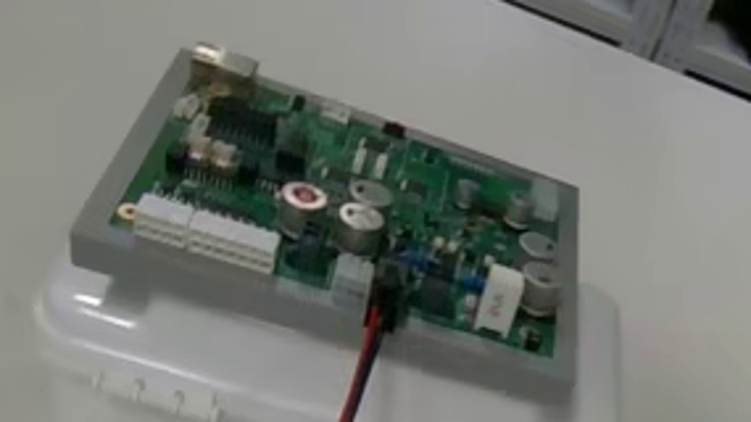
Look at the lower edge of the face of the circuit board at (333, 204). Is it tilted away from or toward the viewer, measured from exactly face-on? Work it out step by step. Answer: Normal (right, down, forward): (0.20, -0.85, -0.49)
Result: Toward
